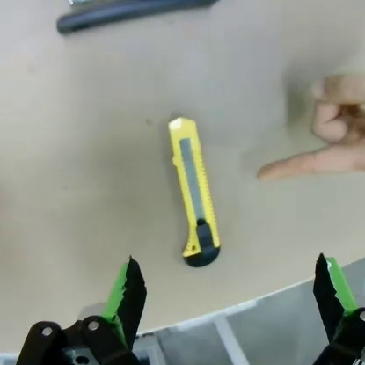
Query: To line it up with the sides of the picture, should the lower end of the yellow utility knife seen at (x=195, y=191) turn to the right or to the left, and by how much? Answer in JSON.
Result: {"turn": "left", "degrees": 10}
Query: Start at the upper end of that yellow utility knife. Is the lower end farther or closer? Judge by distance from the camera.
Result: Farther
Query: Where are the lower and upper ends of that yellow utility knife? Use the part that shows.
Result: (x=209, y=265) and (x=183, y=116)
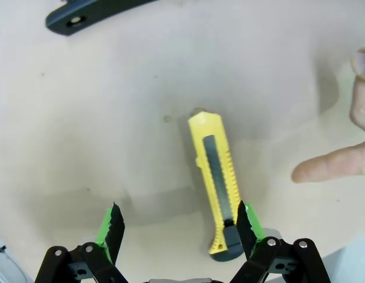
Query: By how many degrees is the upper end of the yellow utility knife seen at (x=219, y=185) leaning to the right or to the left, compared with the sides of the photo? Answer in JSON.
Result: {"direction": "left", "degrees": 10}
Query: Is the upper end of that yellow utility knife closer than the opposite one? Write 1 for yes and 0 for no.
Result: 1
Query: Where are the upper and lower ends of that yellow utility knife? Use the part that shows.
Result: (x=204, y=110) and (x=231, y=260)
